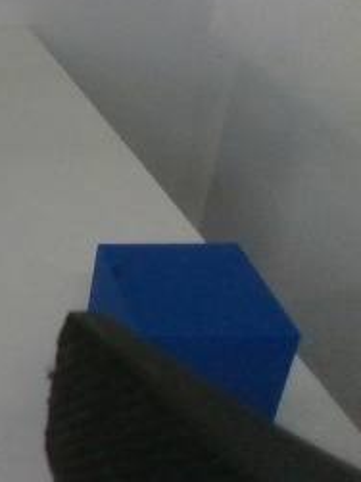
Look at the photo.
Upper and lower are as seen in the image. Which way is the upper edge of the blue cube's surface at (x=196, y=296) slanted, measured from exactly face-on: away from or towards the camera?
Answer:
Away from the camera
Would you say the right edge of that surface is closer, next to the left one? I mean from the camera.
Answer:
No
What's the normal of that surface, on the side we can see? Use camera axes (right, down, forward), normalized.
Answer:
x=0.20, y=-0.83, z=-0.52
